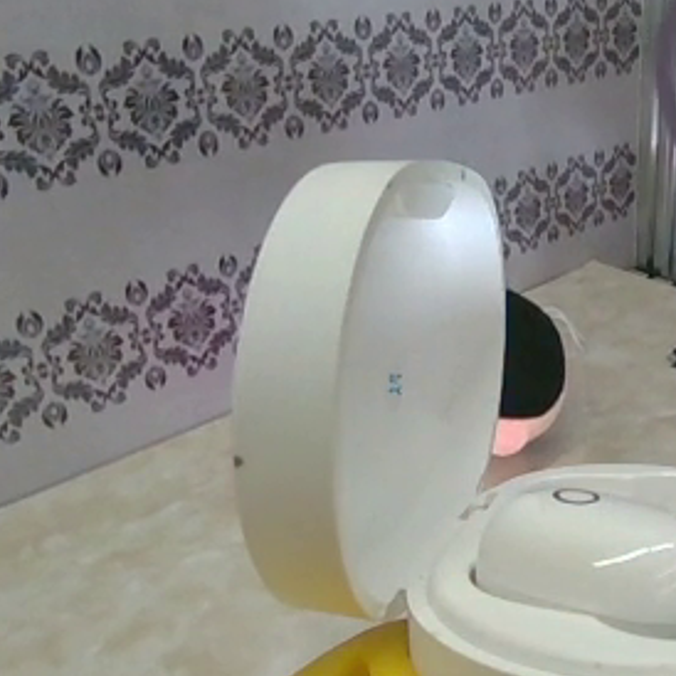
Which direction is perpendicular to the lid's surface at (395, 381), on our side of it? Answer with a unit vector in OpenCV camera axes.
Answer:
(0.93, 0.03, -0.38)
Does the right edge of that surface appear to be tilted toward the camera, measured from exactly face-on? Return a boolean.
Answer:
False
